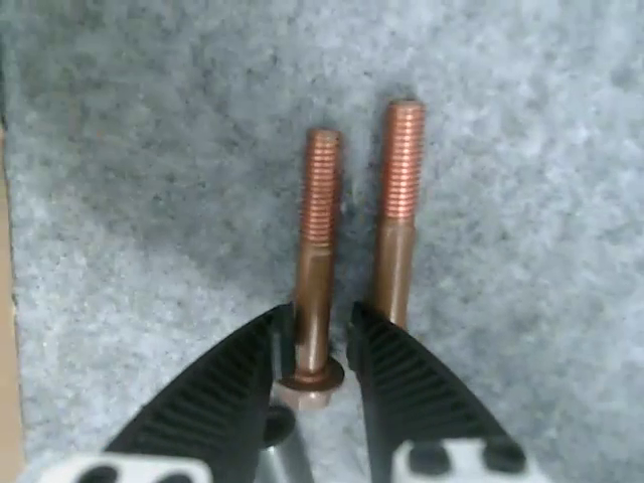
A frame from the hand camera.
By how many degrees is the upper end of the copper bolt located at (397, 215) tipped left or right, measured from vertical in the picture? 5° right
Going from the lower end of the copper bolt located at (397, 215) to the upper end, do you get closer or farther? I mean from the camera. closer
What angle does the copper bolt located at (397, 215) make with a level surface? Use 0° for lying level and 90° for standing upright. 1°
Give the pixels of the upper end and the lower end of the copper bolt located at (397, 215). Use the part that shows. (408, 101) and (387, 326)
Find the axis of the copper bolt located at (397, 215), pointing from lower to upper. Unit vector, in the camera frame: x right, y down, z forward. (0.03, -0.94, -0.35)
